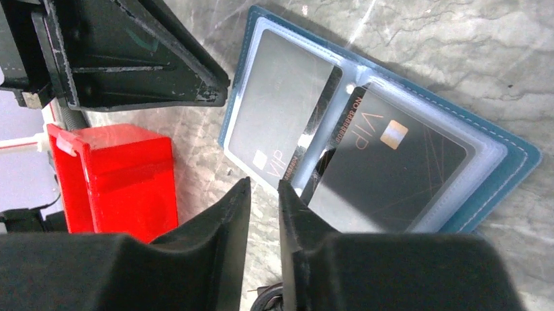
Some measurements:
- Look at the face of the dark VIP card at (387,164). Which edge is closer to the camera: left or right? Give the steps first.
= Normal (right, down, forward): (-0.68, 0.17, -0.72)
Result: the right edge
